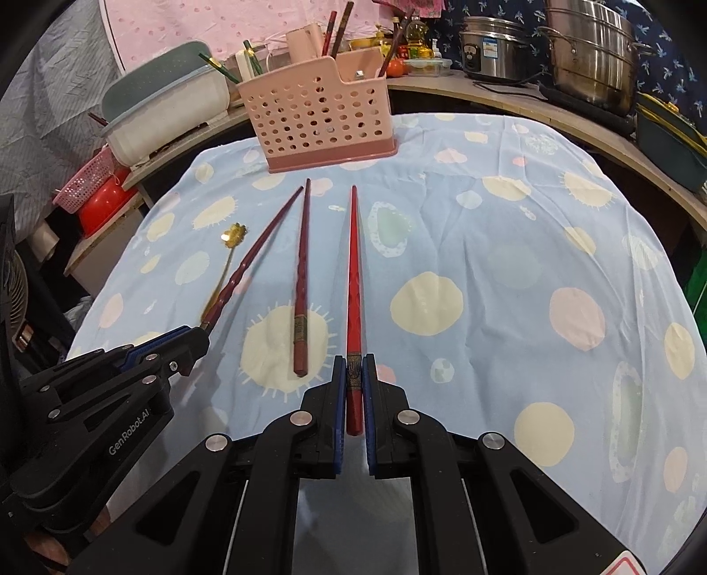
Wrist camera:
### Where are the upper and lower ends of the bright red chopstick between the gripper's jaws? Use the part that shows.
column 353, row 185 and column 355, row 435

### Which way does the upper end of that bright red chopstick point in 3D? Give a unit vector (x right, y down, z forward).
(0.00, -0.63, 0.77)

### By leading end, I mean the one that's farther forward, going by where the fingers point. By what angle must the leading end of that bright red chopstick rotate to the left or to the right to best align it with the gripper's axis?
0°

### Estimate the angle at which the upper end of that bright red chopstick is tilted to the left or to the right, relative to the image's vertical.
0°

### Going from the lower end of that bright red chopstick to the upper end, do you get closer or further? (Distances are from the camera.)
Further

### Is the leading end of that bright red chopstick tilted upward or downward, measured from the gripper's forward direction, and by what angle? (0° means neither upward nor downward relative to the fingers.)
Up by 27°

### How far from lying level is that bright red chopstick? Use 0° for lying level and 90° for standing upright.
11°

